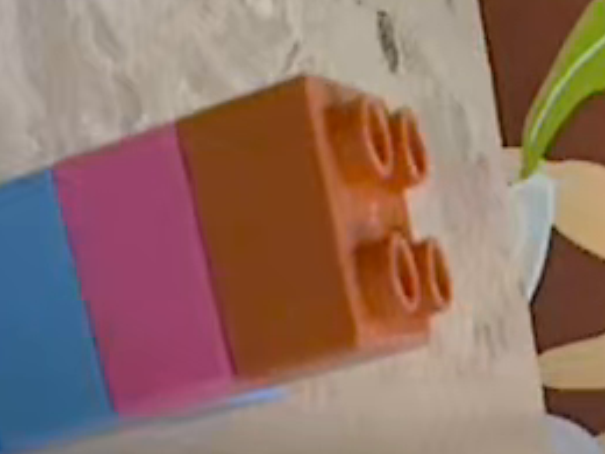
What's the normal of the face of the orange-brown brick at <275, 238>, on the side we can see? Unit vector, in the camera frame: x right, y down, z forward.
[-0.36, -0.03, -0.93]
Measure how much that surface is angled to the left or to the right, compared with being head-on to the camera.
left by 22°
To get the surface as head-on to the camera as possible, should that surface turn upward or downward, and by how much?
turn it down by 1°
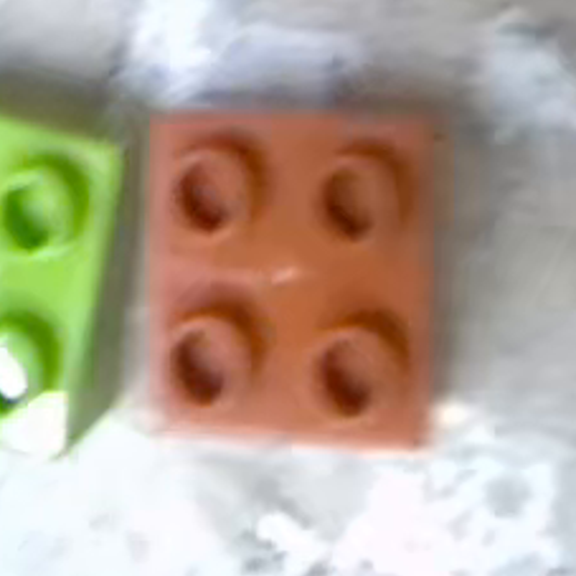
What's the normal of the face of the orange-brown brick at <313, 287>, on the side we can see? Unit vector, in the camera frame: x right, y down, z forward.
[-0.16, 0.15, -0.98]
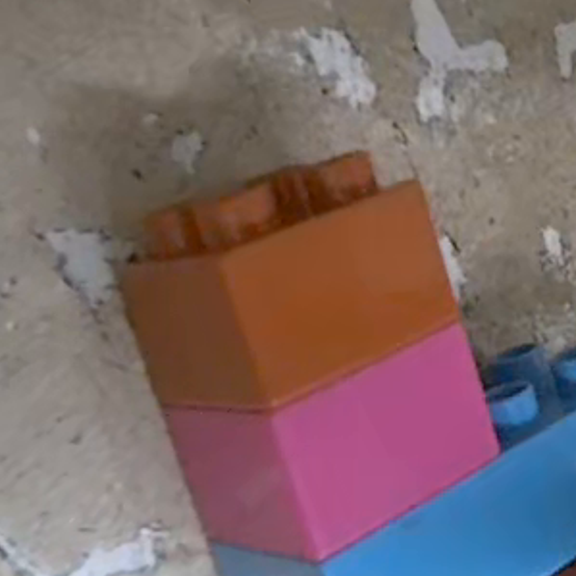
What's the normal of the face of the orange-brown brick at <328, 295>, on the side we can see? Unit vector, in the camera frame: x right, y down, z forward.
[0.46, -0.02, -0.89]
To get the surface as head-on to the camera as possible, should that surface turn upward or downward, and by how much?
turn it down by 1°
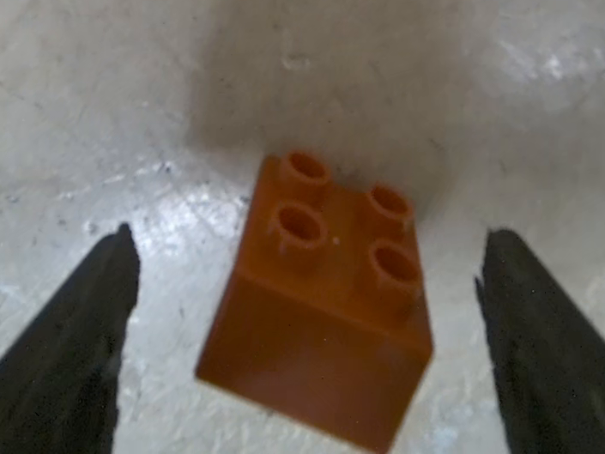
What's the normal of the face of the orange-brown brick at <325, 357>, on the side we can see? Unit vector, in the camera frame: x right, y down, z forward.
[-0.10, 0.55, -0.83]
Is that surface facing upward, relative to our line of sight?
no
